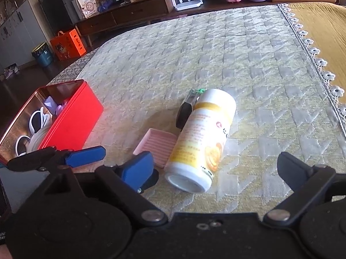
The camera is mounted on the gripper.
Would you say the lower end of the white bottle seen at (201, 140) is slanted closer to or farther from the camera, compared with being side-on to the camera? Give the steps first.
Ends: lower (182, 190); upper (220, 90)
Axis, upper to lower (right, down, forward): (-0.38, 0.77, -0.51)
Result: Closer.
